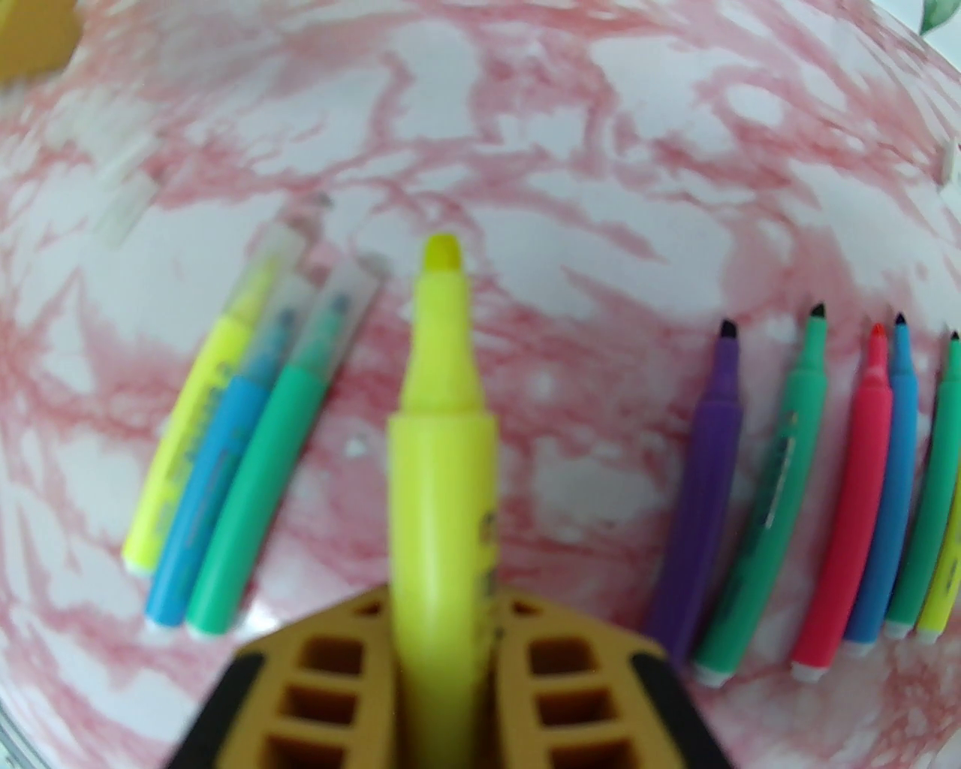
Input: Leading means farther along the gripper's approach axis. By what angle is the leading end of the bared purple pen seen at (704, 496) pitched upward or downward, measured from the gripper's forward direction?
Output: 51° up
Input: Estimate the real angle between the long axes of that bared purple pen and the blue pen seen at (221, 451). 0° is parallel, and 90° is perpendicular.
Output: 9°
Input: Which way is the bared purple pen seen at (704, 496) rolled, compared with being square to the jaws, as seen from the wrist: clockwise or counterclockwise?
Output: CW
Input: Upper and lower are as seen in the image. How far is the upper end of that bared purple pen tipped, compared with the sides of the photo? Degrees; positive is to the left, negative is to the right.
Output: -12
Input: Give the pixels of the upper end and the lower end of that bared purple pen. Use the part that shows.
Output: (729, 319) and (654, 664)
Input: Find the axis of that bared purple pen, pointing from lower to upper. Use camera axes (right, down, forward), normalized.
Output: (0.24, -0.96, 0.17)
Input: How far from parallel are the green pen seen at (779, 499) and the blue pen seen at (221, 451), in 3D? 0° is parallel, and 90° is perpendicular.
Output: 2°
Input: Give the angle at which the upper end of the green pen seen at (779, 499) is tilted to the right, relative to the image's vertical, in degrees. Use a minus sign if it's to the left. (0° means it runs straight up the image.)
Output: 16
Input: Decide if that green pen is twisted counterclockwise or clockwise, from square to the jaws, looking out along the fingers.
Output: CW
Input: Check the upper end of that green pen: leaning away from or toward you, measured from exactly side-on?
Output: away
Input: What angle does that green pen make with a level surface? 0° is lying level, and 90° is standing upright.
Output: 1°
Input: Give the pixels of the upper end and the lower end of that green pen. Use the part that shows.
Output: (815, 302) and (704, 684)
